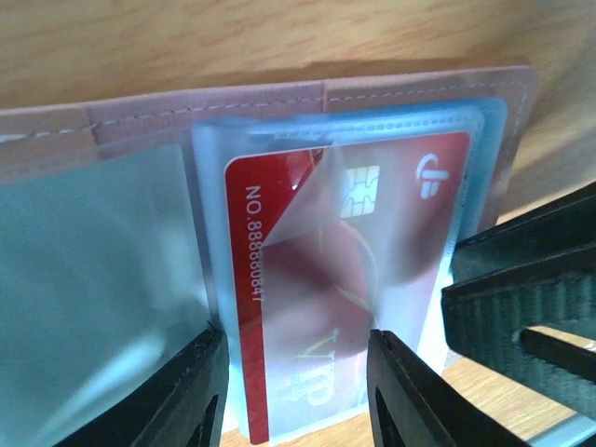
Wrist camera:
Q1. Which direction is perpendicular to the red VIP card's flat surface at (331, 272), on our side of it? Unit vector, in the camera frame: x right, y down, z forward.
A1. x=0.33, y=0.45, z=-0.83

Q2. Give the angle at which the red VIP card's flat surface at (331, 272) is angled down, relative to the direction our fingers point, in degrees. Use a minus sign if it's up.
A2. 2

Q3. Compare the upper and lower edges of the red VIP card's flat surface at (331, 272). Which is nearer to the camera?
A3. upper

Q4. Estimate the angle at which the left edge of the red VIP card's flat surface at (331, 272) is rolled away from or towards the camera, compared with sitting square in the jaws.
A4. towards by 20°

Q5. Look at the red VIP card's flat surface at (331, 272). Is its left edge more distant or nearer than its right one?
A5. nearer

